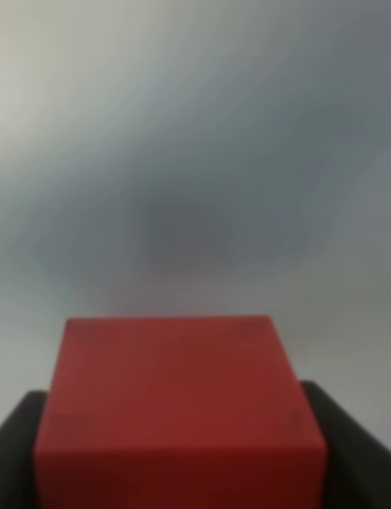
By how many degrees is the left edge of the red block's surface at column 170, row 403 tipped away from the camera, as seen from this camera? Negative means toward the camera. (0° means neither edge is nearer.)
-2
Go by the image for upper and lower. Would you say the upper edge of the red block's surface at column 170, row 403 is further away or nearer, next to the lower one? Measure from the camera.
further away
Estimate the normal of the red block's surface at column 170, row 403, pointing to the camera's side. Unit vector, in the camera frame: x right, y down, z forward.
(0.03, -0.91, -0.42)
